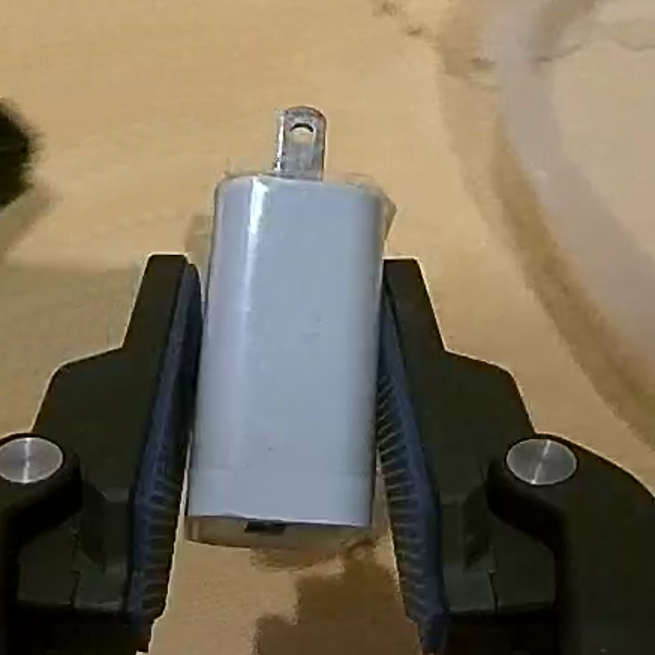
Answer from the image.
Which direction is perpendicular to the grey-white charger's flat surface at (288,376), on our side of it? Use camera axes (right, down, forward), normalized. (0.16, -0.31, -0.94)
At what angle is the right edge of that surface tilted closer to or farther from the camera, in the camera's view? farther by 7°
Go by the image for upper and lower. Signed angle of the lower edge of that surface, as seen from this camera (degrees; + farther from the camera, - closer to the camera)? -15
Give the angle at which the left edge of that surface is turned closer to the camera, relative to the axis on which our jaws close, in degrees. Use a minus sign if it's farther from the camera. 5
